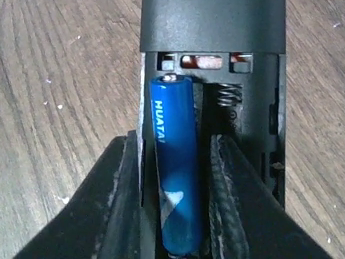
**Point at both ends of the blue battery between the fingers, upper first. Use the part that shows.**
column 169, row 74 and column 186, row 254

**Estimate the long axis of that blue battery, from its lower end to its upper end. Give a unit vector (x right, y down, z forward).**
[-0.09, -0.95, -0.30]

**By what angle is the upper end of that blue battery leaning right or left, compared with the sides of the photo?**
5° left.

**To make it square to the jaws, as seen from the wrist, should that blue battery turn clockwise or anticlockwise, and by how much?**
Turn it 6° clockwise.

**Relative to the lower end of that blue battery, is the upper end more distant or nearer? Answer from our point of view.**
Nearer.

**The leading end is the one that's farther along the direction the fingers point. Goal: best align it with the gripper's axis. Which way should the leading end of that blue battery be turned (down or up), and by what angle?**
Turn it 67° down.

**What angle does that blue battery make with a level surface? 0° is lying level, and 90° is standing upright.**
31°.

